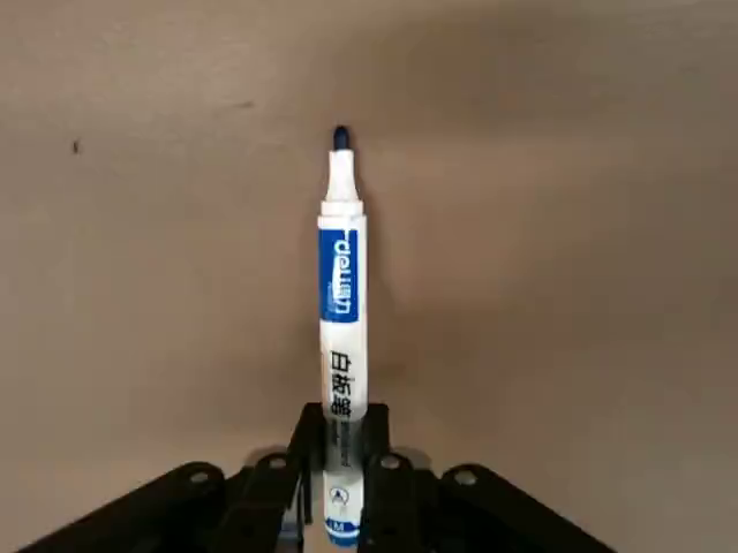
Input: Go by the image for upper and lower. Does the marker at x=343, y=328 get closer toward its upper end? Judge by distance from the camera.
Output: Yes.
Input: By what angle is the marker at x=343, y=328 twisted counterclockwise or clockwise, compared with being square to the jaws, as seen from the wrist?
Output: CW by 1°.
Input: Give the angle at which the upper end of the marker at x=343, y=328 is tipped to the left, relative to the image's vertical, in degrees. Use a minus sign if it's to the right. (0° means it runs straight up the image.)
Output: 0
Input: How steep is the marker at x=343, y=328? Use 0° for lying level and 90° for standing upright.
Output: 15°.
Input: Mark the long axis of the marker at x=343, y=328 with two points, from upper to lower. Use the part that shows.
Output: x=342, y=127 and x=344, y=546
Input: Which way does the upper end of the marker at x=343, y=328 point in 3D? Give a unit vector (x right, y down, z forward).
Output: (0.00, -0.99, -0.13)
